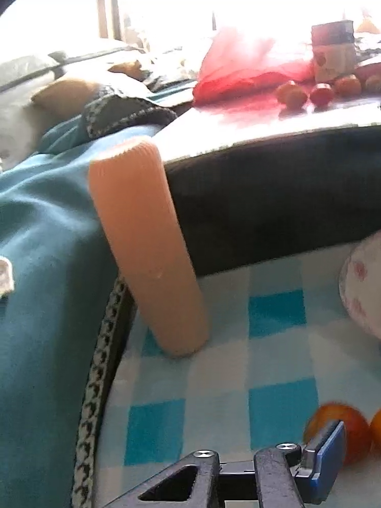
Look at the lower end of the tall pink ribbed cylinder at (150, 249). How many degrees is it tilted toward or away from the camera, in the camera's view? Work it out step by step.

Ends: lower (190, 353); upper (122, 142)
Axis, upper to lower (right, down, forward): (0.28, 0.85, 0.45)
Result: 26° away

